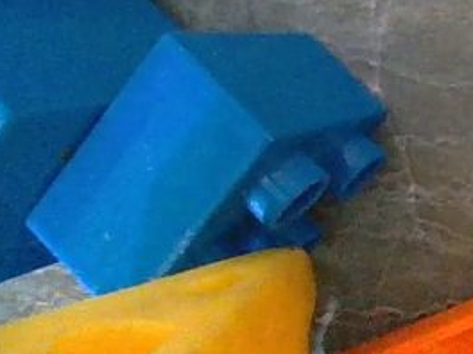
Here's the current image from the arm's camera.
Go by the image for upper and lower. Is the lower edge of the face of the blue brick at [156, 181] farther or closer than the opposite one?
farther
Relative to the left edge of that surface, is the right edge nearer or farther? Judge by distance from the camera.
nearer
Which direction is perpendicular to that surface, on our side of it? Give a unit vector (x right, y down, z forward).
(-0.56, 0.18, -0.81)
